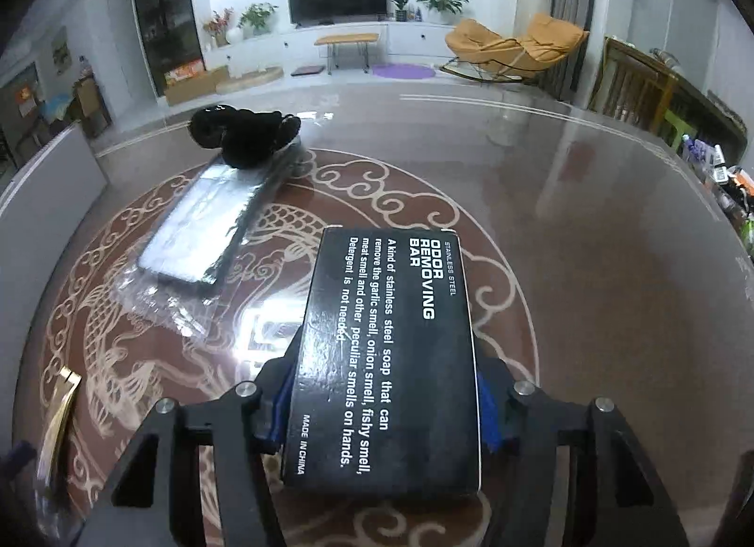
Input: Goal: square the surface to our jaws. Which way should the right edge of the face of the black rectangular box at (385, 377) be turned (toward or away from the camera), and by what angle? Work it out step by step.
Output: Normal (right, down, forward): (0.00, -0.62, -0.78)
Line between the fingertips: (1.00, 0.00, -0.01)
Result: 0 degrees
